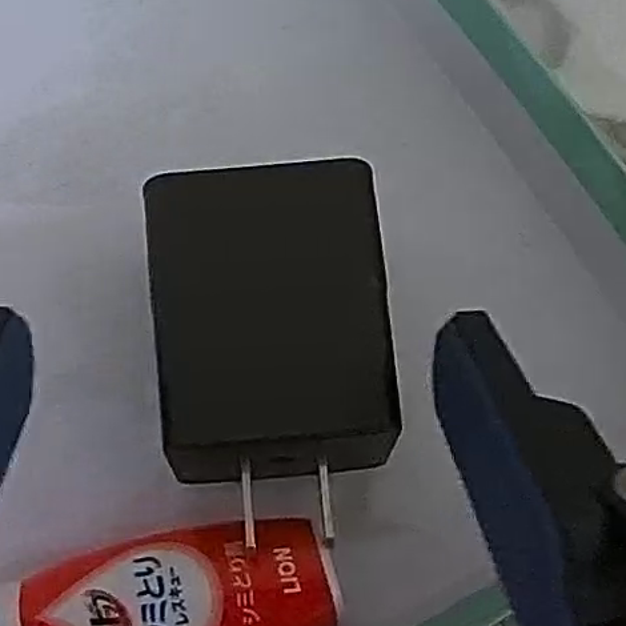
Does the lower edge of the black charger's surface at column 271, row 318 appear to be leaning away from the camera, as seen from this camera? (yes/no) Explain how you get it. Normal (right, down, forward): x=0.04, y=-0.35, z=-0.94
Result: No.
